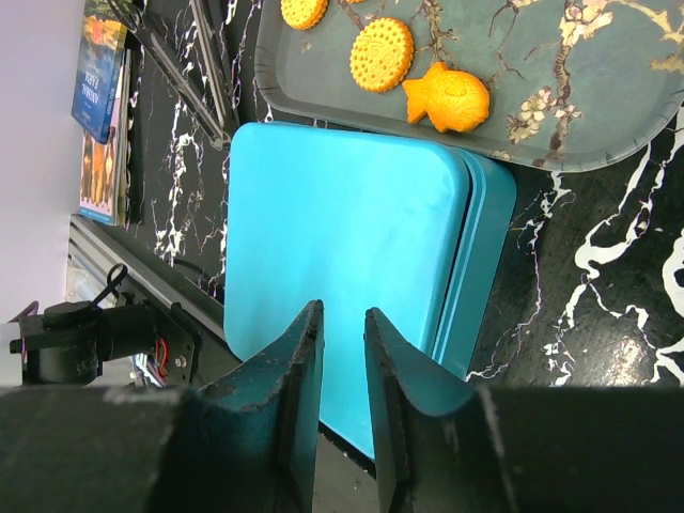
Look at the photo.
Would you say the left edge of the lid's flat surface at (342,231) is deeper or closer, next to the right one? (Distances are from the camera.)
Deeper.

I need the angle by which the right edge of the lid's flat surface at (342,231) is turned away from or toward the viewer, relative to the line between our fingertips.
Toward by 40°.

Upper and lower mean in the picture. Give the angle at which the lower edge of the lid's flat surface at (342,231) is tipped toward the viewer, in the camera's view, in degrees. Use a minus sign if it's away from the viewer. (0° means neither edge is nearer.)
-3

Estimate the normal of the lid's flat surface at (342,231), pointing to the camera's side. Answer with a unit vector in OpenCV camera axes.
[-0.65, 0.08, -0.75]

